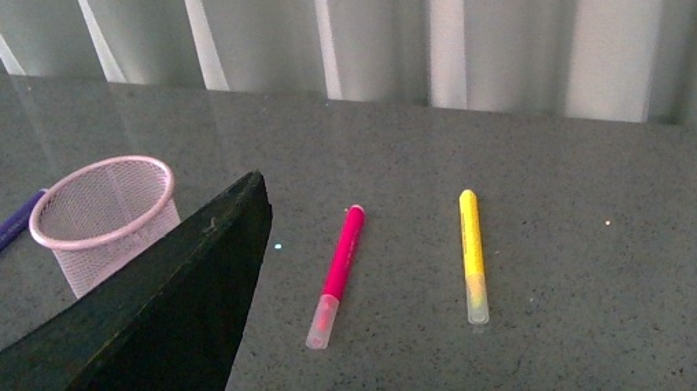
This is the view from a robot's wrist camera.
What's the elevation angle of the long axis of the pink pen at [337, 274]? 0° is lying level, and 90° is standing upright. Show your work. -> Ends: upper [359, 205]; lower [313, 349]
Axis, lower to upper (right, down, forward): x=0.23, y=-0.67, z=0.70
Up: x=-0.11, y=-0.75, z=-0.65
Result: 1°
